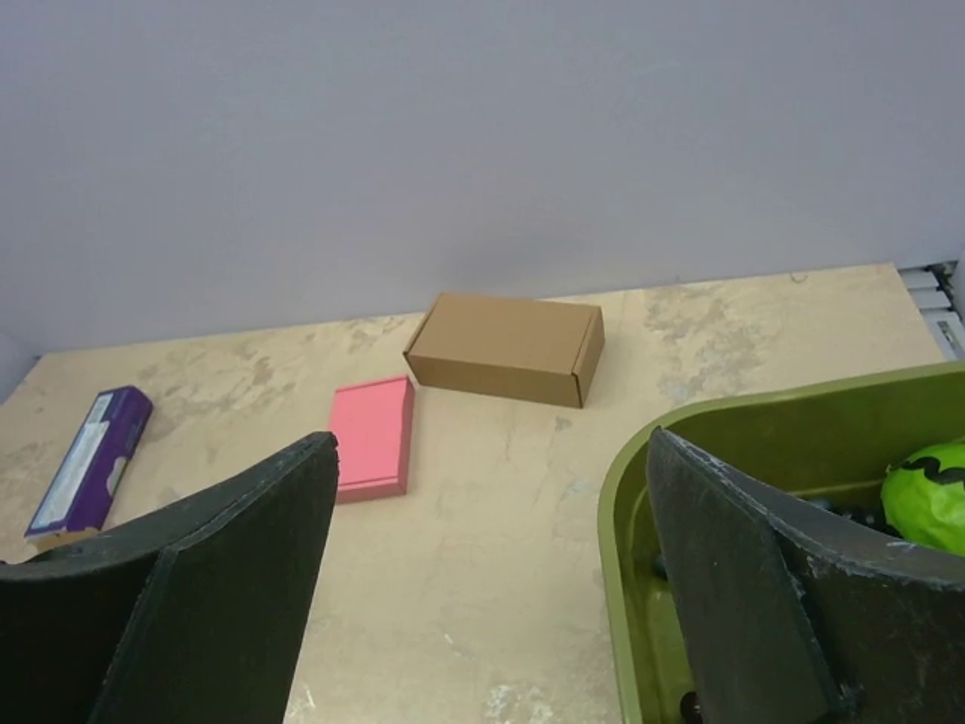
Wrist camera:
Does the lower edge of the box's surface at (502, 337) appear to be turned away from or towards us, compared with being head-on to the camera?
Towards us.

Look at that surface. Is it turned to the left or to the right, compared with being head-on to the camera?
To the left.

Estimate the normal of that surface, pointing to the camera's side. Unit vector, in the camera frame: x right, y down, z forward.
(-0.25, -0.65, -0.72)

